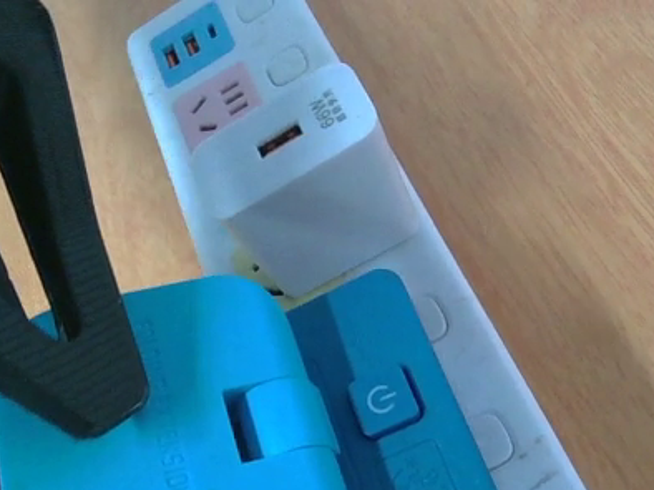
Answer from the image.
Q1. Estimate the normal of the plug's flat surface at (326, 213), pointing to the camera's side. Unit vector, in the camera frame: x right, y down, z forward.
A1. (0.31, 0.75, -0.58)

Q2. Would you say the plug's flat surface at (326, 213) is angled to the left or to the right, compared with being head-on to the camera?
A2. Right

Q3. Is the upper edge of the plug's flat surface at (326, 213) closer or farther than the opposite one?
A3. Closer

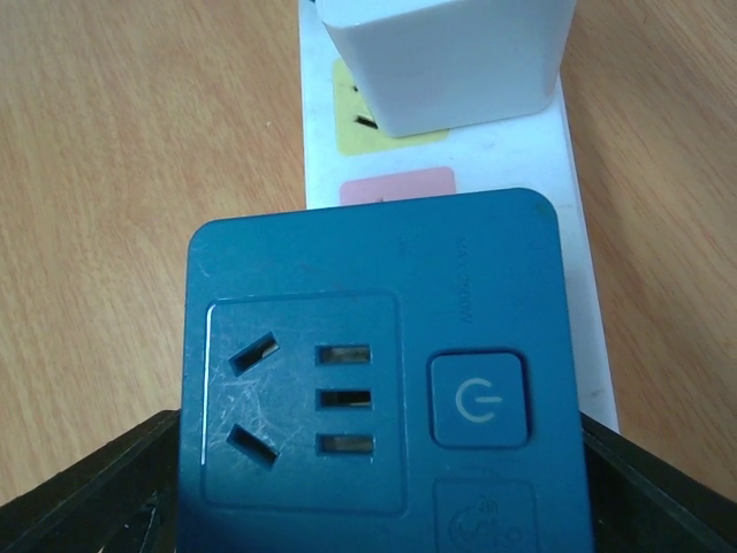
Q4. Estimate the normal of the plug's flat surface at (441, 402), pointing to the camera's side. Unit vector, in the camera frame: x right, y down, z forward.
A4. (-0.18, -0.19, -0.97)

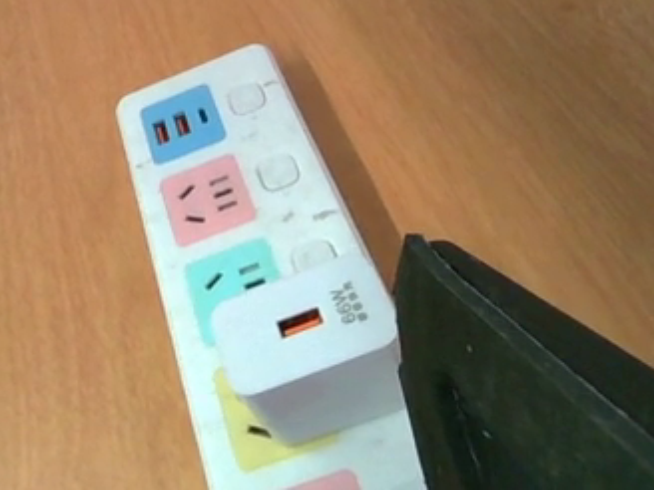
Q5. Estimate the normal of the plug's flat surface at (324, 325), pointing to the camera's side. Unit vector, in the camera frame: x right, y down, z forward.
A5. (-0.18, -0.42, -0.89)

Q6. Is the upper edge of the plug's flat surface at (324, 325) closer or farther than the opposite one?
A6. Farther

